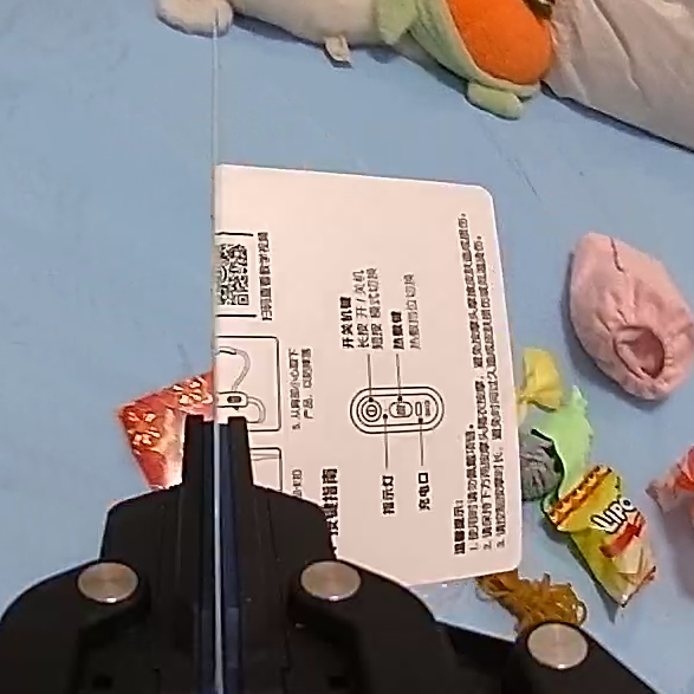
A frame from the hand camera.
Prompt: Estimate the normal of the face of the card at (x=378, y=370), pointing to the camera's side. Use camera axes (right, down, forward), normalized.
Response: [0.37, -0.26, -0.89]

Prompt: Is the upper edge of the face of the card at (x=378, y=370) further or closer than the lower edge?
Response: Further.

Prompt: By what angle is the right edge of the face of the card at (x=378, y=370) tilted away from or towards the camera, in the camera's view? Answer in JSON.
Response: {"direction": "away", "degrees": 25}

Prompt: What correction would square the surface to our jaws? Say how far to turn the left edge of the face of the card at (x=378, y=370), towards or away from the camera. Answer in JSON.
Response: {"turn": "away", "degrees": 11}

